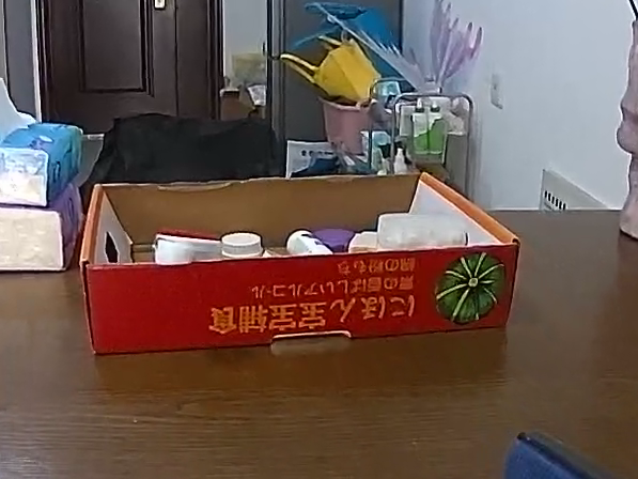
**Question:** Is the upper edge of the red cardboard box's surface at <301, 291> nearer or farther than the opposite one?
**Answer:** Nearer.

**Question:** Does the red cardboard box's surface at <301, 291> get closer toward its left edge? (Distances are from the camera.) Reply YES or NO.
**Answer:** YES

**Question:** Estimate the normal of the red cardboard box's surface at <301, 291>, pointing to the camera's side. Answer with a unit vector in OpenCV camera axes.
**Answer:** [0.22, 0.37, -0.91]

